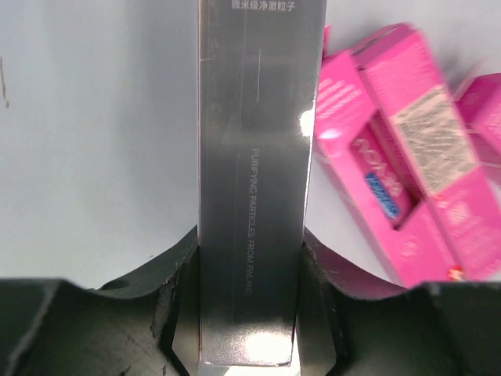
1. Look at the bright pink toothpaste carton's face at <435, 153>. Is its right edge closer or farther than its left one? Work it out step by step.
Normal (right, down, forward): x=0.12, y=0.21, z=-0.97
Result: farther
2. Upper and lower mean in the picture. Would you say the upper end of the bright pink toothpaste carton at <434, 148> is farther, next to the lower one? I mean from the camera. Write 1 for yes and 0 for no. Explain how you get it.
Ends: upper <379, 30>; lower <493, 277>
Axis, lower to upper (right, down, forward): x=-0.54, y=-0.80, z=-0.24
Result: 0
